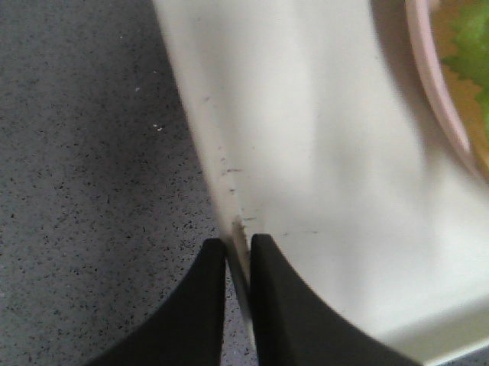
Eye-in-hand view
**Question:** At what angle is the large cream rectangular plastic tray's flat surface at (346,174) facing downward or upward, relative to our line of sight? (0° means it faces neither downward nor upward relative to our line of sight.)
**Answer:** 4 degrees downward

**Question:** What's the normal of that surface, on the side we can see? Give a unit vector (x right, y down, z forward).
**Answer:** x=0.02, y=0.08, z=-1.00

